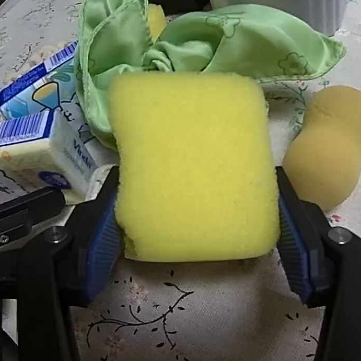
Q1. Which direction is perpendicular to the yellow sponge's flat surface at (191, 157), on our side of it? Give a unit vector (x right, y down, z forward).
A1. x=0.02, y=-0.21, z=-0.98

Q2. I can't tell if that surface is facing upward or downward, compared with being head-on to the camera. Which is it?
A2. up

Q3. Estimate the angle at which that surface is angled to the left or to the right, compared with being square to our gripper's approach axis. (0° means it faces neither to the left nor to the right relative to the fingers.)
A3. 4 degrees right

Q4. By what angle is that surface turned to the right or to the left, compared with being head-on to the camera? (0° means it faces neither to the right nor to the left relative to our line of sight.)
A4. 3 degrees right

